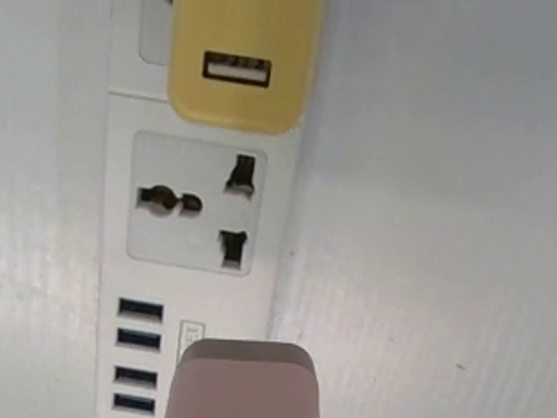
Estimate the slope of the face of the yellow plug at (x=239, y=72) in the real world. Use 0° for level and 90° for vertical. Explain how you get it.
Normal (right, down, forward): x=-0.11, y=0.26, z=-0.96
Up: x=-0.07, y=0.28, z=-0.96
Result: 3°
